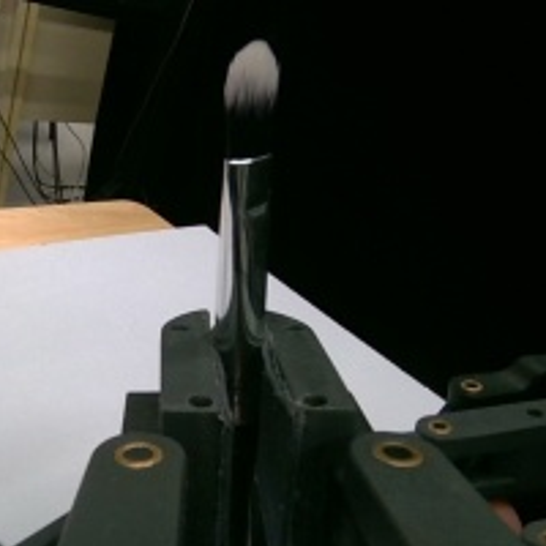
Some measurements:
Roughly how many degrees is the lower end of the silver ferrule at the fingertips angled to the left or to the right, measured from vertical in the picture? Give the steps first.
Ends: lower [238, 419]; upper [248, 156]
Result: 2° left

